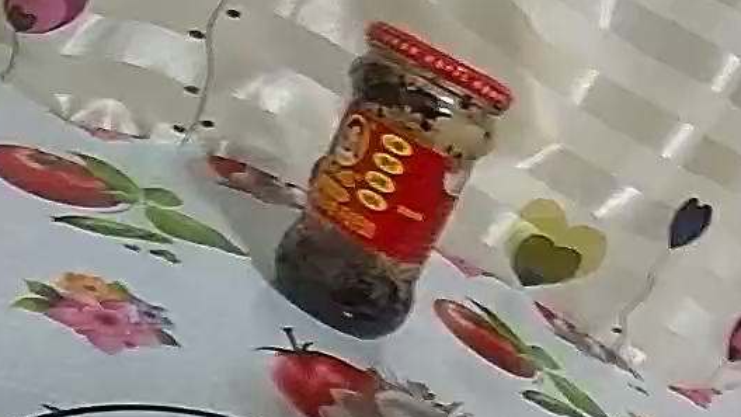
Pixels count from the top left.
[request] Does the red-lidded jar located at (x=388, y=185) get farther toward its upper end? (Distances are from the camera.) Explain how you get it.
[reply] Ends: upper (x=442, y=48); lower (x=327, y=323)
Axis, lower to upper (right, down, forward): (0.41, -0.88, -0.23)
Result: nope
